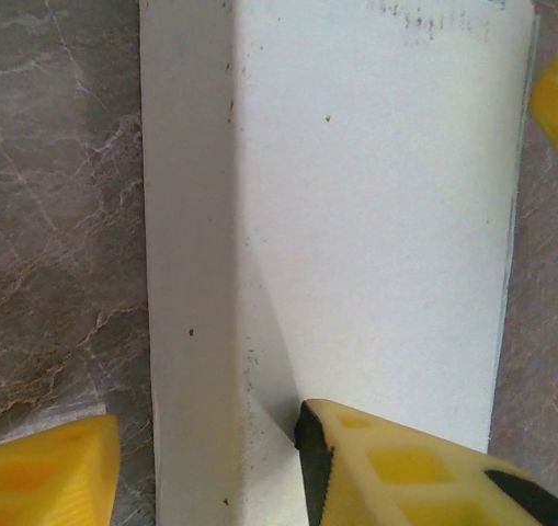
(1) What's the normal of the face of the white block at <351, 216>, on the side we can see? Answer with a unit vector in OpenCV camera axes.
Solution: [0.65, 0.16, -0.74]
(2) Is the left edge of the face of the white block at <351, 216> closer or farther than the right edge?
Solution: closer
